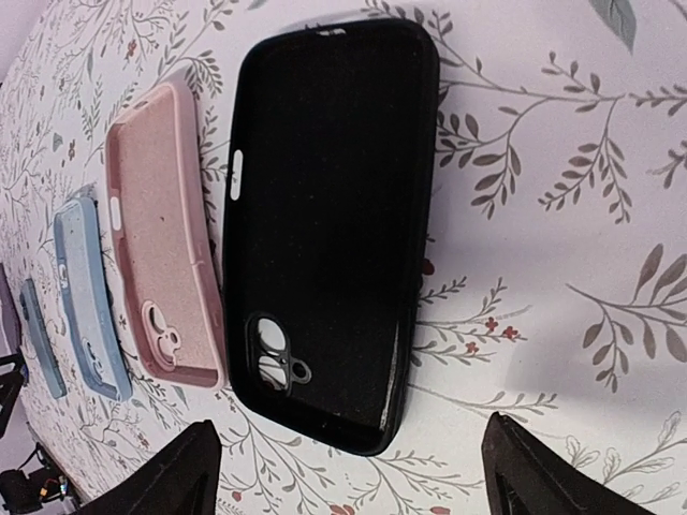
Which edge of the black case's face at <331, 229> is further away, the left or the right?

Left.

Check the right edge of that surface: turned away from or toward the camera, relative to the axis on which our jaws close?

Toward.

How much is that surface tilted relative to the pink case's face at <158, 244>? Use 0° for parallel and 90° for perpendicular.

3°.

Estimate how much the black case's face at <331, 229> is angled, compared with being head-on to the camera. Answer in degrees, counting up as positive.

-6

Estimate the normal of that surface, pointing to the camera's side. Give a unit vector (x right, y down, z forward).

x=-0.48, y=0.16, z=-0.86

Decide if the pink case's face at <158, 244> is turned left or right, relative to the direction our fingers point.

Left.

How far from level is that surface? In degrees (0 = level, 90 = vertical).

1°.

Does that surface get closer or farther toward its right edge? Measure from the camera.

Closer.

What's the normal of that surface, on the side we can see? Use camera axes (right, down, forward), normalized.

x=-0.44, y=0.14, z=-0.89

